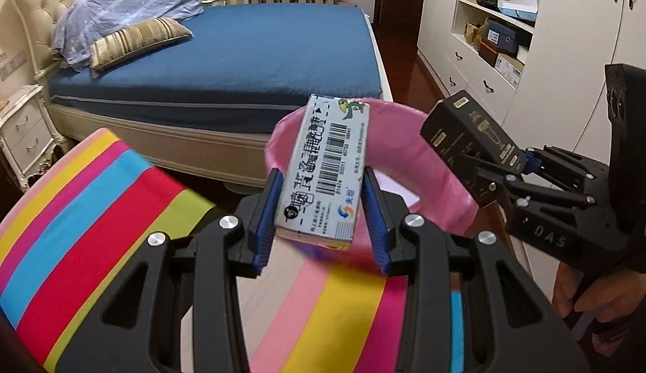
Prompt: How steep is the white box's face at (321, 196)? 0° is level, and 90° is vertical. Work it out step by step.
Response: Normal (right, down, forward): x=0.03, y=-0.42, z=-0.91
Up: x=0.03, y=-0.62, z=-0.78
Result: 14°

